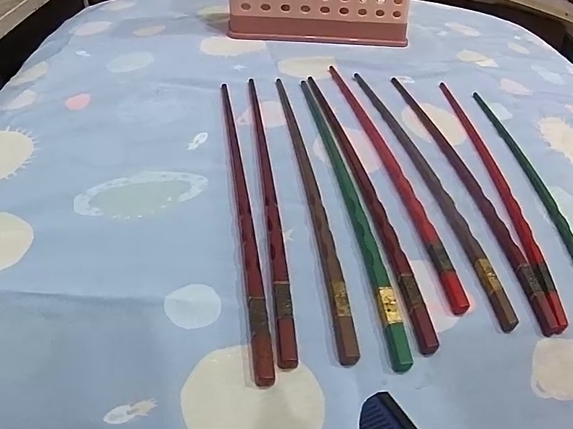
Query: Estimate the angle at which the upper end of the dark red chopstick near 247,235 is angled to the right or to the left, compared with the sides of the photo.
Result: Left by 8 deg.
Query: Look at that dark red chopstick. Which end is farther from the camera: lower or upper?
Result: Upper.
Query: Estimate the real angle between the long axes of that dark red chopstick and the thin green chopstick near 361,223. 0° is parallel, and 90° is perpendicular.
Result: 1 deg.
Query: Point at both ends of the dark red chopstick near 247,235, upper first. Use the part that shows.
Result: 223,85 and 265,386
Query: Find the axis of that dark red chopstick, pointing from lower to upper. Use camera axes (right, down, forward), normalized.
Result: (-0.16, -0.68, 0.72)
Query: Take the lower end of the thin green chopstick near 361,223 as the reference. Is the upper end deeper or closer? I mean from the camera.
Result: Deeper.
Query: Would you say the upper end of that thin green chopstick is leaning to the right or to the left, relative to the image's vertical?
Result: Left.
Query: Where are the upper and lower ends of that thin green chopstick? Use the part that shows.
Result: 302,81 and 405,371
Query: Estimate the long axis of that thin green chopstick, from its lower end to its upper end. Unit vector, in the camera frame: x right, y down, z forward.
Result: (-0.14, -0.67, 0.73)
